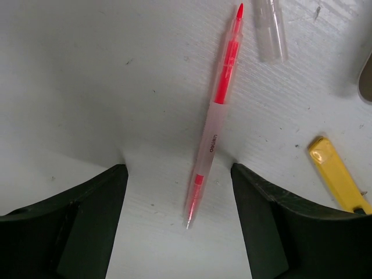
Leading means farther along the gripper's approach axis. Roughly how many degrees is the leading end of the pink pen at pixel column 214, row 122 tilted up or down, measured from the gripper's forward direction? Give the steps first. Ends: upper column 244, row 4; lower column 186, row 228
Axis, lower to upper (right, down, forward): [0.16, -0.84, -0.52]
Fingers: [0.00, -0.77, 0.64]
Result: 72° up
